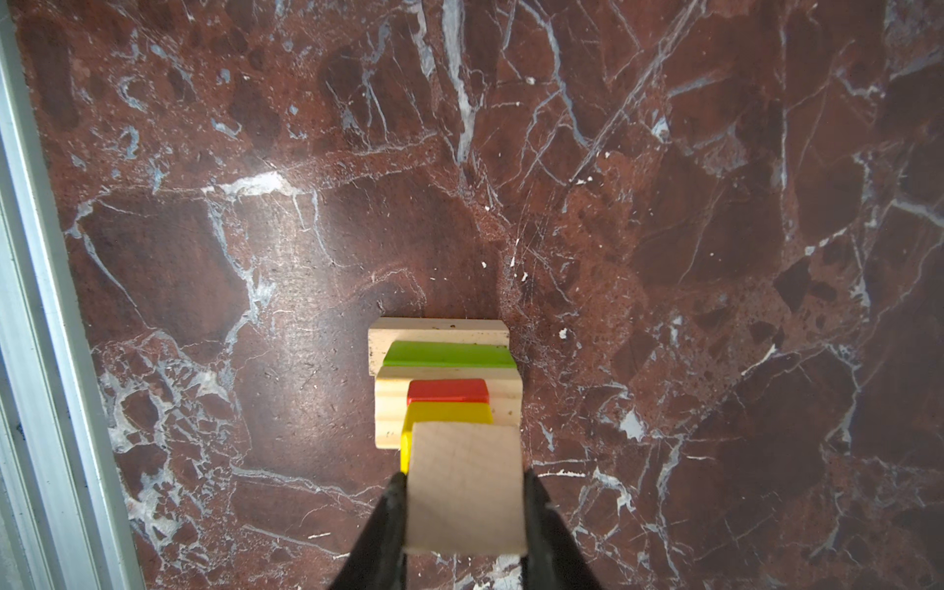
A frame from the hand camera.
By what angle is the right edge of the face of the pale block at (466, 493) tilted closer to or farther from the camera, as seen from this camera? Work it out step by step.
Normal (right, down, forward): [0.04, -0.53, -0.85]
Result: farther from the camera by 2°
